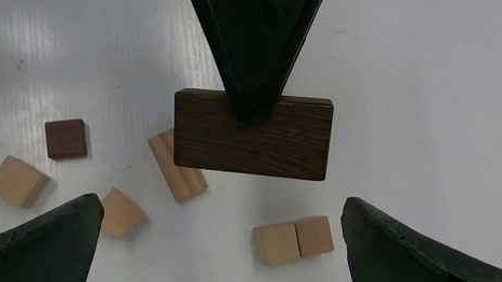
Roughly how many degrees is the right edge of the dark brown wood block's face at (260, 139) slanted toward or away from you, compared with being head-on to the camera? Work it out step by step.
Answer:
Normal (right, down, forward): [-0.09, 0.16, -0.98]
Result: 4° toward.
